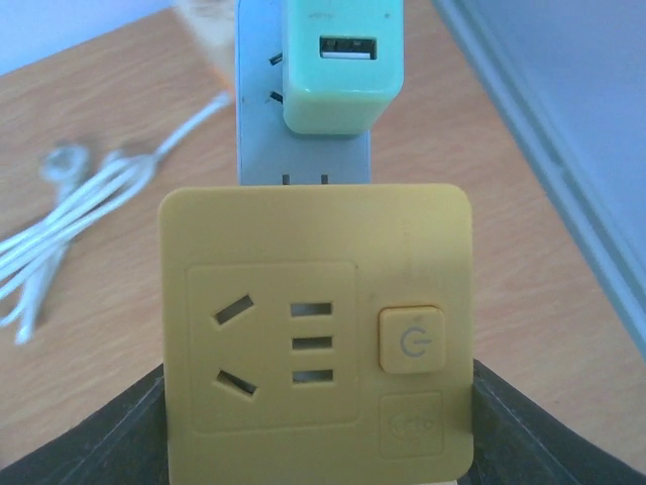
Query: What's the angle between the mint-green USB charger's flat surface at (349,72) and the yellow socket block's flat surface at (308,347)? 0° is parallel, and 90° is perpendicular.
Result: 1 degree
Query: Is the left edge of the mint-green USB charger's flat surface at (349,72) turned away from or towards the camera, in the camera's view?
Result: towards the camera
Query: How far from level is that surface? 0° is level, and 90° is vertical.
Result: 18 degrees
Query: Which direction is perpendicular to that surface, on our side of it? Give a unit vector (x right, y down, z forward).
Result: (0.12, 0.01, -0.99)
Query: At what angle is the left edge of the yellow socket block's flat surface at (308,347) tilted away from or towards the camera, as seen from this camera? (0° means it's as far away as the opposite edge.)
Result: towards the camera by 5 degrees
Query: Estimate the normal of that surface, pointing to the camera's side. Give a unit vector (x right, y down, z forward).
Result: (0.12, 0.02, -0.99)
